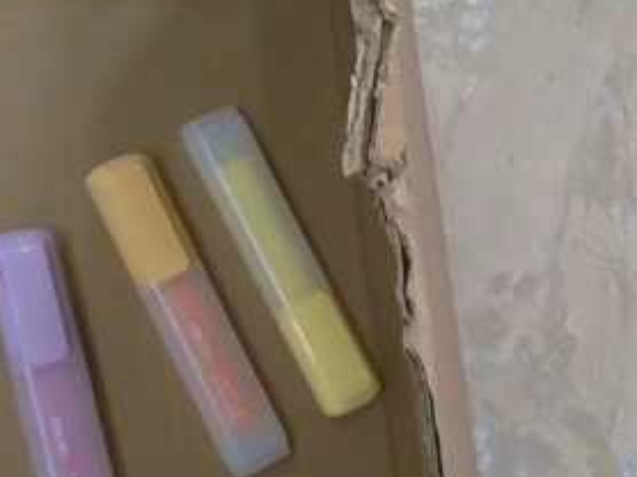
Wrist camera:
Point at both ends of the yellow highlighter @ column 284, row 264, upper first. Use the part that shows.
column 207, row 115 and column 358, row 408
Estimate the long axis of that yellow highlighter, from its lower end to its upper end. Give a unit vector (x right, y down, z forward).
(-0.45, -0.89, 0.11)
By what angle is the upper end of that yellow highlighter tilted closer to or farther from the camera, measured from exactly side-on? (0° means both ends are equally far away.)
6 degrees farther from the camera
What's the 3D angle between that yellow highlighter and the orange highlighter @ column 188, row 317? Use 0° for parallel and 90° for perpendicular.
4 degrees
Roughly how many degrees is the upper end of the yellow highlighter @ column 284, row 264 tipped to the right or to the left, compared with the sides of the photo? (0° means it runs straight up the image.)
27 degrees to the left
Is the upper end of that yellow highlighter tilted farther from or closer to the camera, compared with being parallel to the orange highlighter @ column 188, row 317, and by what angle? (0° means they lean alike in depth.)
4 degrees farther from the camera
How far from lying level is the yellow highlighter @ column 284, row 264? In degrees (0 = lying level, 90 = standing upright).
4 degrees
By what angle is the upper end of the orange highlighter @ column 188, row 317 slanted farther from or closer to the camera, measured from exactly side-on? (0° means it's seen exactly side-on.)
2 degrees farther from the camera
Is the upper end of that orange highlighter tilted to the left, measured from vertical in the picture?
yes
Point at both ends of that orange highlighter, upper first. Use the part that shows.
column 113, row 160 and column 262, row 469
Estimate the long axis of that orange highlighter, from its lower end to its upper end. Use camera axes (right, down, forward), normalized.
(-0.42, -0.91, 0.05)
